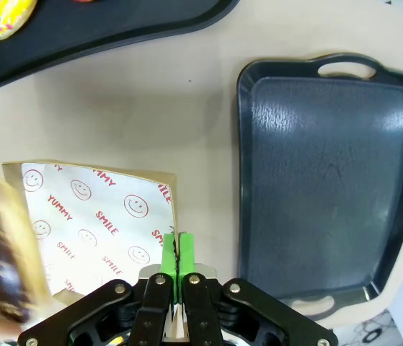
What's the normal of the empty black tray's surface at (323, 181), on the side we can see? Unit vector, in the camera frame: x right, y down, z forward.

[-0.02, 0.34, -0.94]

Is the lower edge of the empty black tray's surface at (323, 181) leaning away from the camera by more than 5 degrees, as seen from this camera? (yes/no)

Yes.

